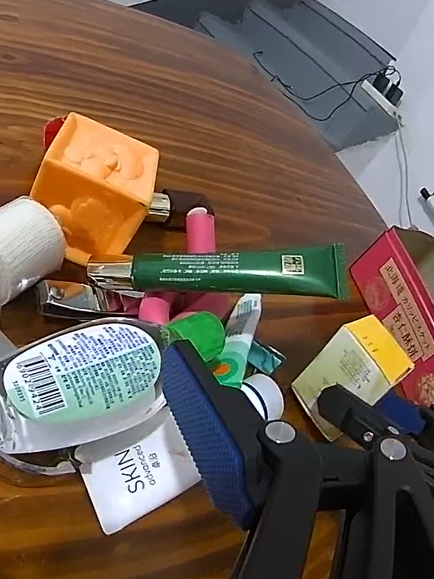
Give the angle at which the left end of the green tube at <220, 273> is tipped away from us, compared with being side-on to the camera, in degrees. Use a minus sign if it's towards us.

4

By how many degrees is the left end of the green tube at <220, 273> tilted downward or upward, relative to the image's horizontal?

0 degrees

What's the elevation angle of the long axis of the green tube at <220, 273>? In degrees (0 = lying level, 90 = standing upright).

36 degrees

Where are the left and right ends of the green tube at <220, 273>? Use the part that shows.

<87, 272> and <350, 271>

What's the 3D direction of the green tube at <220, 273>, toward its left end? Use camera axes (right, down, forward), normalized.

x=-1.00, y=-0.02, z=0.07

